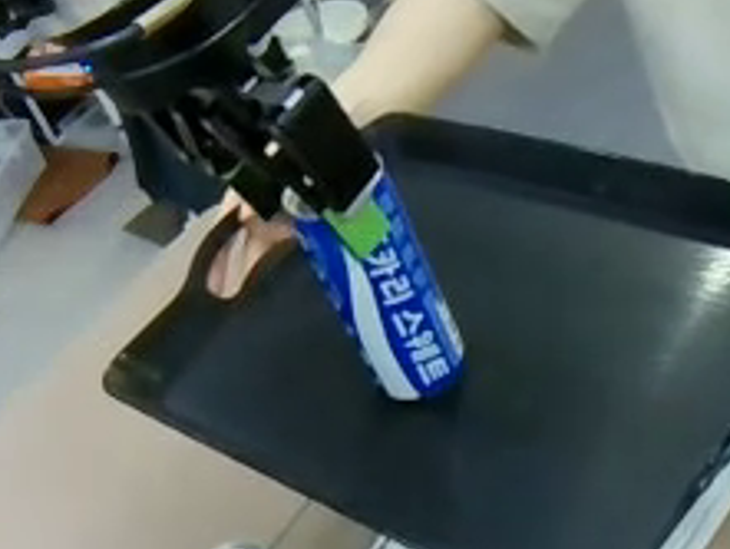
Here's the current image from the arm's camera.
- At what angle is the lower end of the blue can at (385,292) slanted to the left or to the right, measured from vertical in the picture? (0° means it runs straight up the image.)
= To the right by 25 degrees
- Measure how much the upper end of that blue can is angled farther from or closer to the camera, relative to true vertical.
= Closer to the camera by 8 degrees
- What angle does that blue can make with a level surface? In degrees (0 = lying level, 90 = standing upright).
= 82 degrees
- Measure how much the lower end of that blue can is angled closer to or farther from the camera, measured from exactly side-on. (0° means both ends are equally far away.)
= Farther from the camera by 44 degrees
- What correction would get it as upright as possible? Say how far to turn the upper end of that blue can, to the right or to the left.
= 0 degrees
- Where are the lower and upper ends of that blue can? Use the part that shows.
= (433,395) and (338,189)
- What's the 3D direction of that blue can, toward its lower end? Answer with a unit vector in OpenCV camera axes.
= (0.32, 0.67, 0.67)
